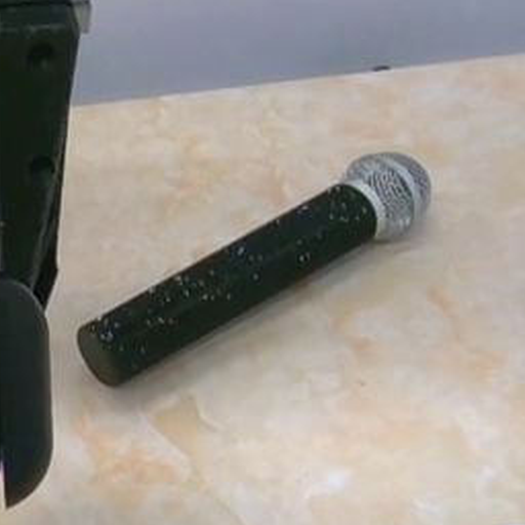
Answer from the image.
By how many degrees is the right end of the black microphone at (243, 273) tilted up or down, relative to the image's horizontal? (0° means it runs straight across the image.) 30° up
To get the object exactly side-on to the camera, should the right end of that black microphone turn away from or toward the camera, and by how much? turn it 32° toward the camera
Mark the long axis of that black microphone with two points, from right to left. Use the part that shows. (424, 169) and (86, 364)
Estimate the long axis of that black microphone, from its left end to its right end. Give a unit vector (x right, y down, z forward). [0.73, -0.44, 0.53]
